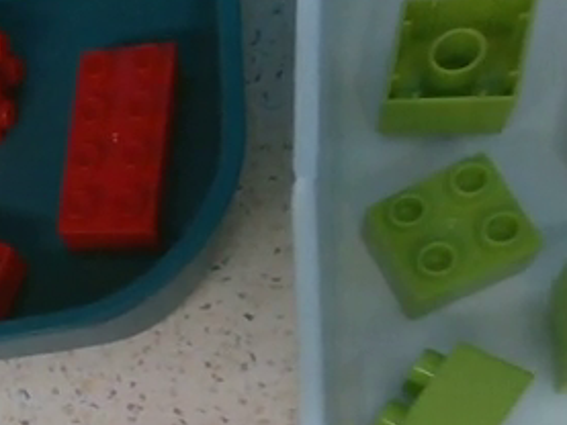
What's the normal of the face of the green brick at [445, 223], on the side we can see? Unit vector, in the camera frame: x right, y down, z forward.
[-0.03, -0.41, -0.91]

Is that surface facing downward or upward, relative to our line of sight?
Up.

